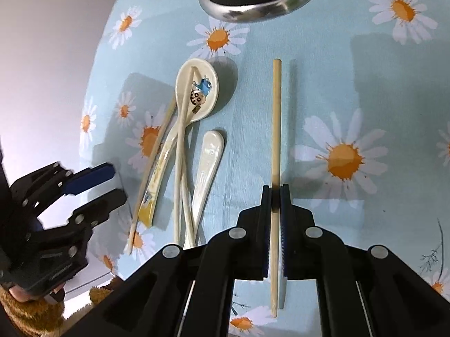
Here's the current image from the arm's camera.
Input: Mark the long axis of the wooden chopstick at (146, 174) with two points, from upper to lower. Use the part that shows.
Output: (176, 96) and (128, 254)
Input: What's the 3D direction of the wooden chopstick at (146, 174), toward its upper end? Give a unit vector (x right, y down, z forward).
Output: (0.42, -0.86, -0.28)
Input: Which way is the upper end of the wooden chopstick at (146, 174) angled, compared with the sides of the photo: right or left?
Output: Right.
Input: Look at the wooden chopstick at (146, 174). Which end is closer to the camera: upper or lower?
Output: Upper.
